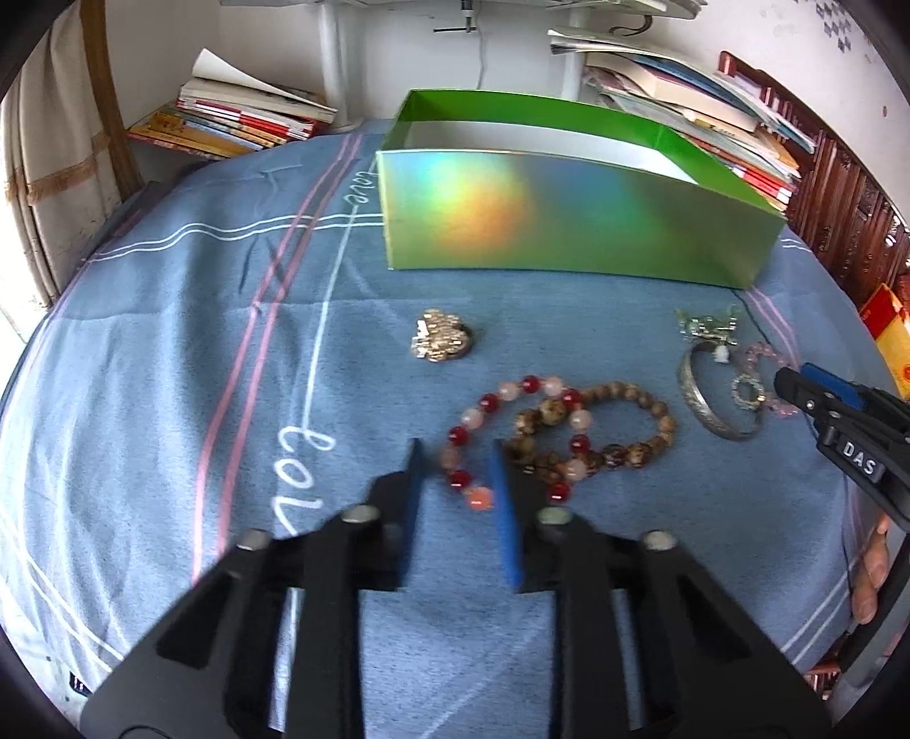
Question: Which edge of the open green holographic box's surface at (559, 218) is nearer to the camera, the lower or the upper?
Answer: The upper edge.

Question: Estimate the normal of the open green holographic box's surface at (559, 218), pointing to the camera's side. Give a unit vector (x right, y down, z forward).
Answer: (0.04, 0.82, -0.56)

